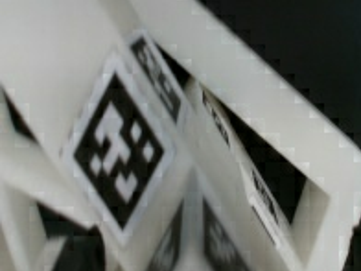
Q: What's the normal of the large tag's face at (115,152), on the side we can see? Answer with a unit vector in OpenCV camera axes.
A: [-0.08, 0.24, -0.97]
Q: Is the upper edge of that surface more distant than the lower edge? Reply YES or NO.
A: NO
